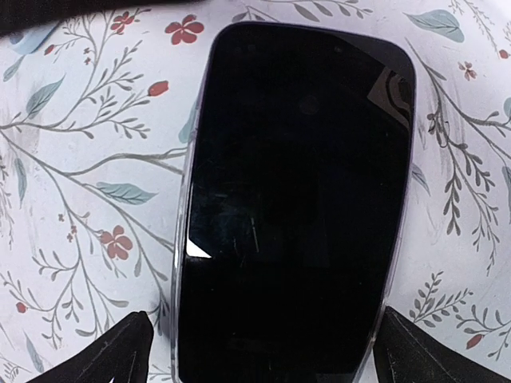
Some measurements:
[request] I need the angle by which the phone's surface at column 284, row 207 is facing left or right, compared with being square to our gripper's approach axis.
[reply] Left by 4 deg
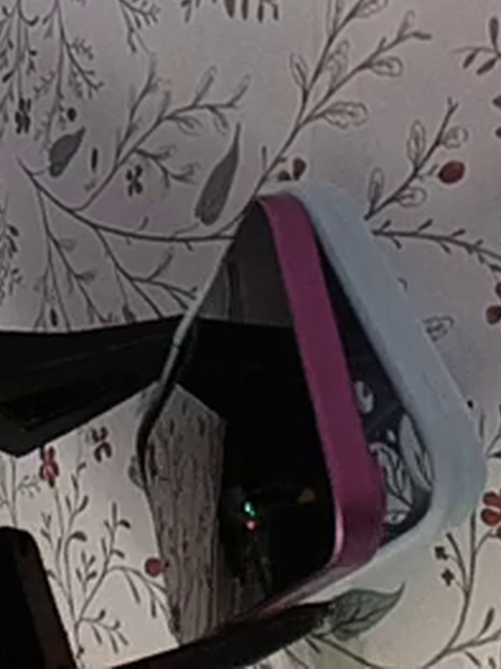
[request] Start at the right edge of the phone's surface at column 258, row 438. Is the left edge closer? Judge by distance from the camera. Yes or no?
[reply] No
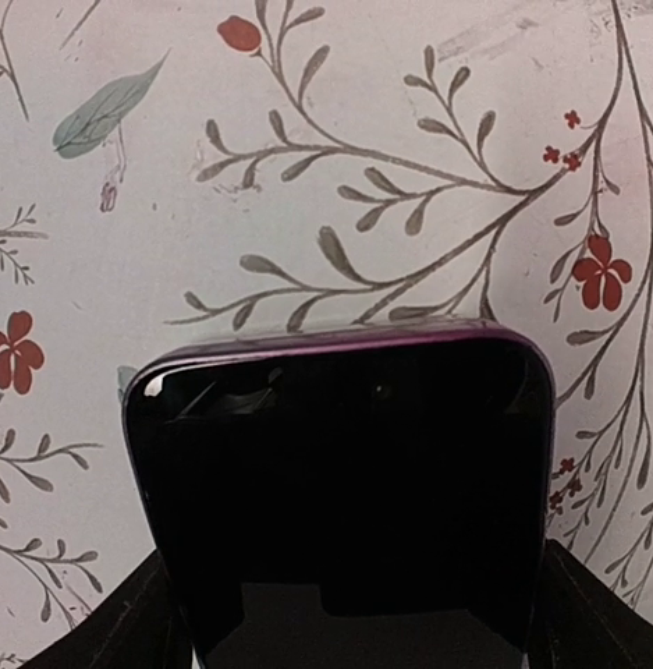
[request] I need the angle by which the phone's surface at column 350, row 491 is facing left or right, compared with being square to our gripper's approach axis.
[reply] Right by 1 deg
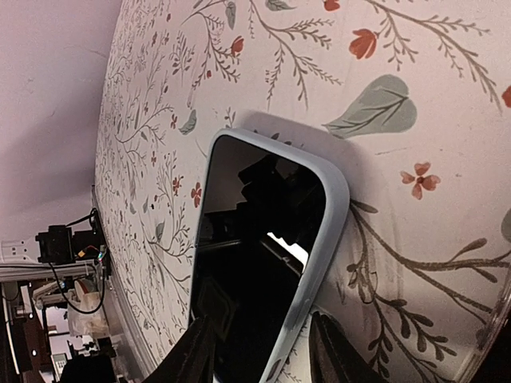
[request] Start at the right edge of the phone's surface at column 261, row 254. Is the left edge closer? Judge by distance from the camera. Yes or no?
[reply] No
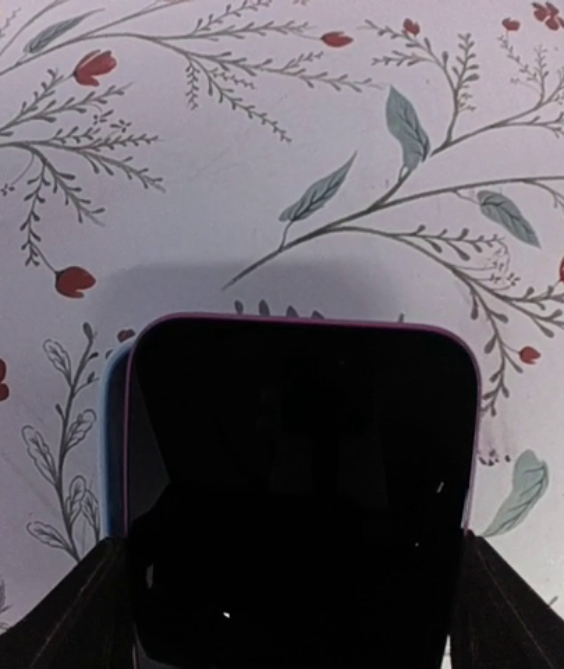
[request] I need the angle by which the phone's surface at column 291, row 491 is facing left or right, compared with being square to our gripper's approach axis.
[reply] Right by 1 deg
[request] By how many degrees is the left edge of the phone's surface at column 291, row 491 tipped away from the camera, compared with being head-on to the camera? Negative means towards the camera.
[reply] -1
